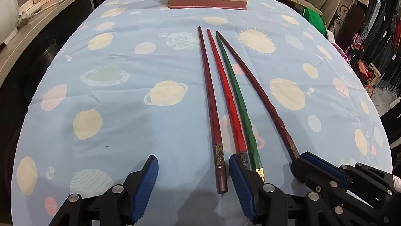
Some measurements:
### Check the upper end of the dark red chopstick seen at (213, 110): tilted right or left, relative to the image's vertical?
Left.

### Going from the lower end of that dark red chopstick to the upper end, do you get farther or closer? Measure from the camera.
Farther.

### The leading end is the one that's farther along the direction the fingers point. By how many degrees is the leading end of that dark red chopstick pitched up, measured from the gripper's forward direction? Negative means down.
44

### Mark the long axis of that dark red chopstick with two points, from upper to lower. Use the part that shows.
(198, 27) and (223, 193)

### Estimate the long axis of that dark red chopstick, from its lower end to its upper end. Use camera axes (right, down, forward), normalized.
x=-0.08, y=-0.85, z=0.52

